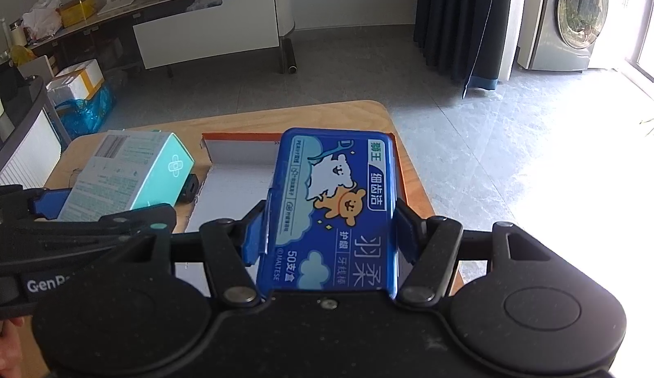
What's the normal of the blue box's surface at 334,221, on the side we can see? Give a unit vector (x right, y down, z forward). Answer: [-0.03, -0.43, -0.90]
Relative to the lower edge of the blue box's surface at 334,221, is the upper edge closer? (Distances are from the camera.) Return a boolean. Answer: false
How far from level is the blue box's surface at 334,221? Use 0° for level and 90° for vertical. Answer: 15°
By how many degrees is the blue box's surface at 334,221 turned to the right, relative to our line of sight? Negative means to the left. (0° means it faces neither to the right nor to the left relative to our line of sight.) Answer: -1
